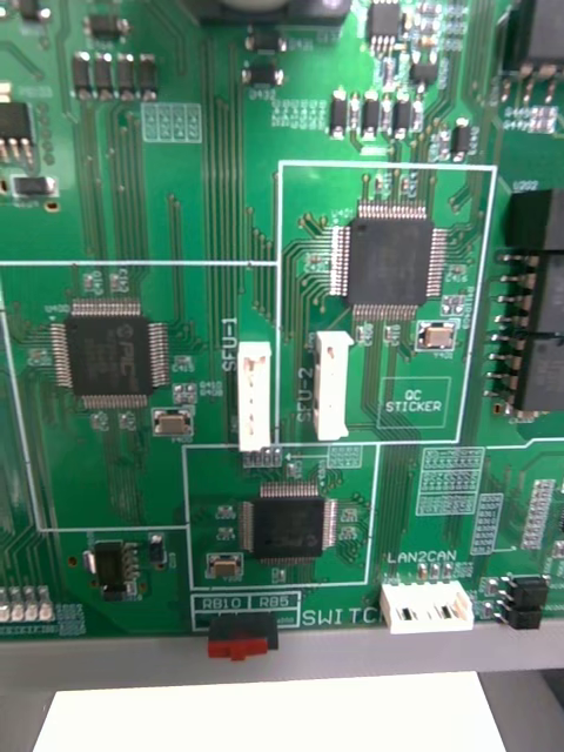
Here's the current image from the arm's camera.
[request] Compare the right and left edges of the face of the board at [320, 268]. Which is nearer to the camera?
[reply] the left edge
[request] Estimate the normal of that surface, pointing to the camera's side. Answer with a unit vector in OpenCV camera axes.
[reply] (0.07, 0.30, -0.95)
